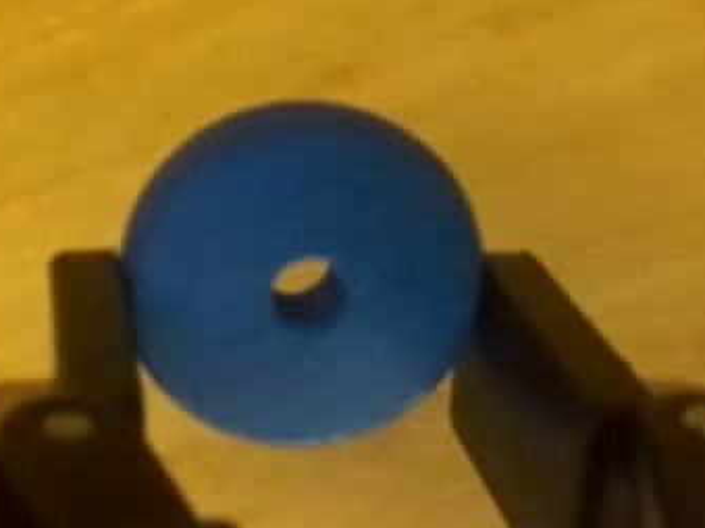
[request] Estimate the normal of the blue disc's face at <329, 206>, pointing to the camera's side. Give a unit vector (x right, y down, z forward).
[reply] x=0.16, y=0.18, z=-0.97
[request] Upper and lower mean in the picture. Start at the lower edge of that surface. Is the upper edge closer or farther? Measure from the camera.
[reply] closer
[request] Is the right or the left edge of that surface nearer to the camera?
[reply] left
